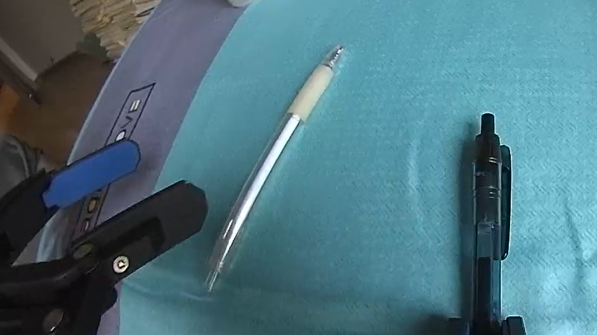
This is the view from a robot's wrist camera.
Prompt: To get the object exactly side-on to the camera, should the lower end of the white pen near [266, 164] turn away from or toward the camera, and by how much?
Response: Turn it away from the camera by 7°.

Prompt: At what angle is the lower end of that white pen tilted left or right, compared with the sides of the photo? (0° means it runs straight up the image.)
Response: Left by 30°.

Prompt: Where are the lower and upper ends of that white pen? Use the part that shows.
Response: [205, 288] and [344, 48]

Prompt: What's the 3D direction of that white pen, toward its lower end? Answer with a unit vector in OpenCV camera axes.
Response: [-0.50, 0.85, -0.15]

